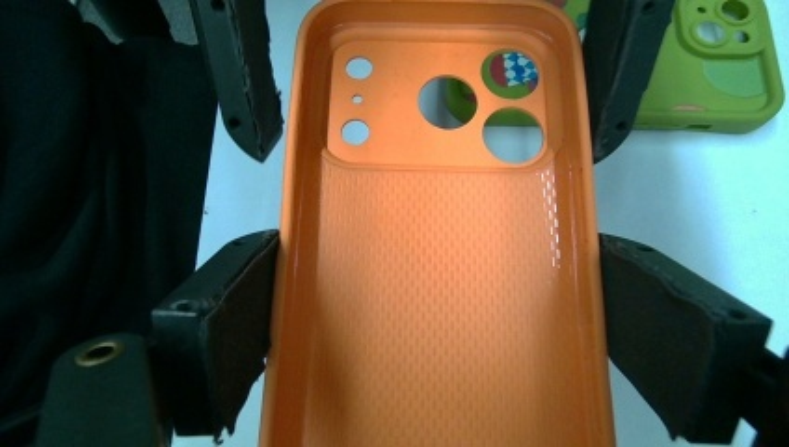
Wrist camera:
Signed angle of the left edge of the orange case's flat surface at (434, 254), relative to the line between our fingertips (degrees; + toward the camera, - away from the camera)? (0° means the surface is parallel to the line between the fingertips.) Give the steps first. Normal (right, down, forward): [-0.01, -0.23, -0.97]
Line between the fingertips: [1.00, 0.01, 0.01]
Result: -1
